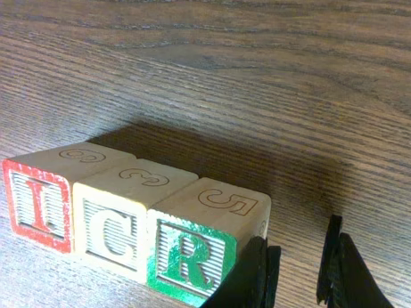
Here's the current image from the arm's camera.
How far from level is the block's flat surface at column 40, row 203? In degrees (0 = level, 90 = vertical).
0 deg

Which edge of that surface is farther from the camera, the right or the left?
the left edge

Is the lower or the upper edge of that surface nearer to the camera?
the upper edge

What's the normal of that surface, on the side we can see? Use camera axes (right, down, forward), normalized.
(-0.50, 0.25, -0.83)

